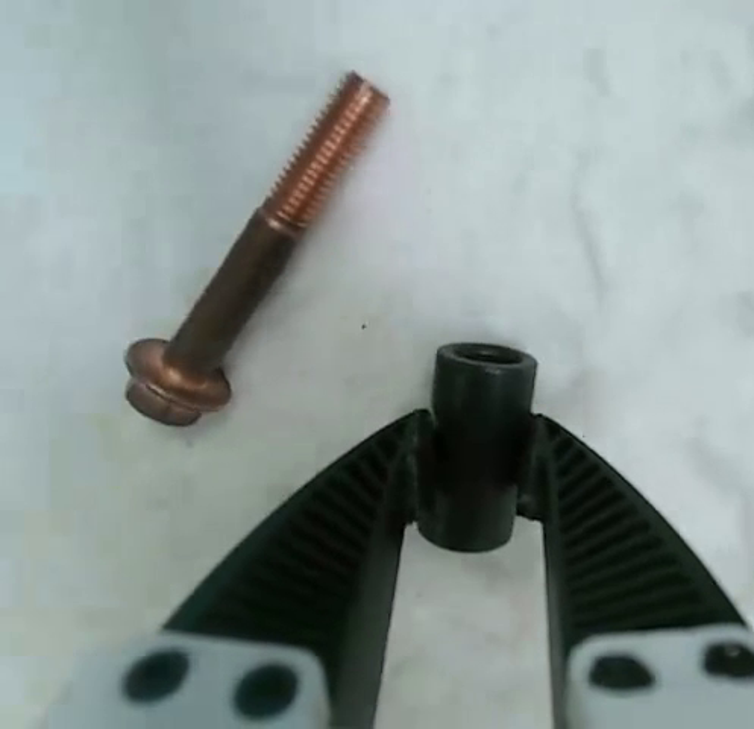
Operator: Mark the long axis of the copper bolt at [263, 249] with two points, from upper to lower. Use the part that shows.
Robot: [370, 82] and [153, 419]
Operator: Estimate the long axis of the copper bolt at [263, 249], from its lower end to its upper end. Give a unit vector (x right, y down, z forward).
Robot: [0.55, -0.76, -0.34]
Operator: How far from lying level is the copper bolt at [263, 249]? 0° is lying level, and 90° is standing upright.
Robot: 4 deg
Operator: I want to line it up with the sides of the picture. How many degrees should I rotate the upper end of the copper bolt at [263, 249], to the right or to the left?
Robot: turn it 33 deg to the left
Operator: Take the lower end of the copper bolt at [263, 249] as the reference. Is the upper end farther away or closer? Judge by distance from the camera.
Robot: closer
